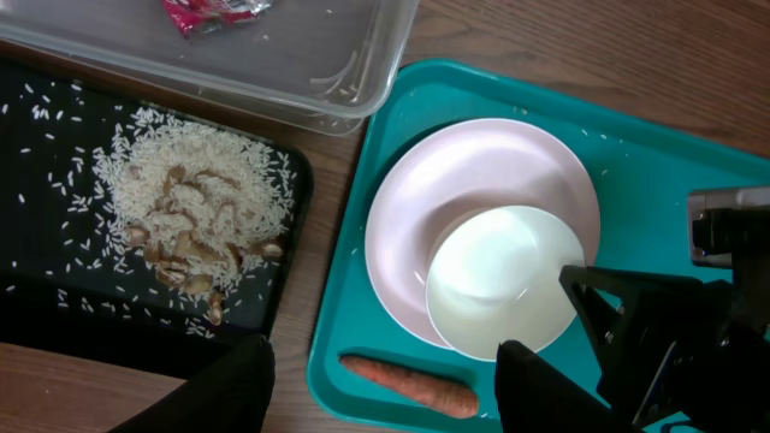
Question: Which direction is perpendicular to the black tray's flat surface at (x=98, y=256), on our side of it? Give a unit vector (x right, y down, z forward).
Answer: [0.08, 0.23, -0.97]

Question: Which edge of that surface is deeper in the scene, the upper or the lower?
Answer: the lower edge

